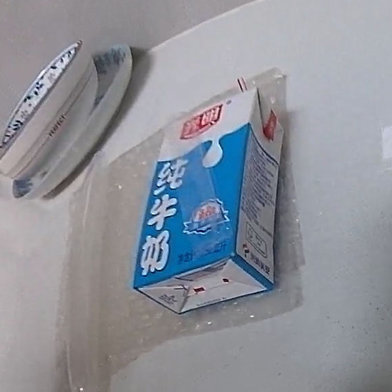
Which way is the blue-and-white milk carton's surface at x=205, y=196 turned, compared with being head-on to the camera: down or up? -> up
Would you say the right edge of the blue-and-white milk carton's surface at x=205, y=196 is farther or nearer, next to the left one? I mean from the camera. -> nearer
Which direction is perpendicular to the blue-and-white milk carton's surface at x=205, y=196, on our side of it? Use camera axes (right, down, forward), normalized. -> [-0.58, -0.53, -0.62]
